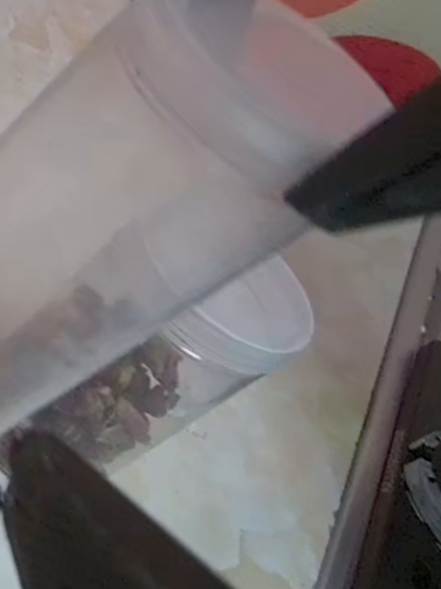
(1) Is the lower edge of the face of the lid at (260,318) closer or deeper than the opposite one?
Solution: closer
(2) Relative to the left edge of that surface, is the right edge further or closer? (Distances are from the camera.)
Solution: further
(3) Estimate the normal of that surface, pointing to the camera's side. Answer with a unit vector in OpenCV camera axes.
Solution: (0.55, -0.54, -0.63)
